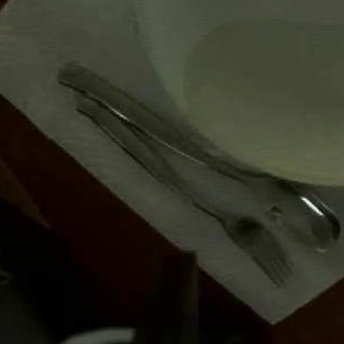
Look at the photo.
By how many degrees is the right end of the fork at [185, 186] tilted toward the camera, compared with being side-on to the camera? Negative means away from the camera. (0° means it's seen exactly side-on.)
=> -6
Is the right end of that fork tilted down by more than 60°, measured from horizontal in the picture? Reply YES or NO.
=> NO
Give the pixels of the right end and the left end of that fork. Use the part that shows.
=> [293, 273] and [73, 97]
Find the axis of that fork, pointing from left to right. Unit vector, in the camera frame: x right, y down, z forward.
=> [0.77, 0.63, 0.09]
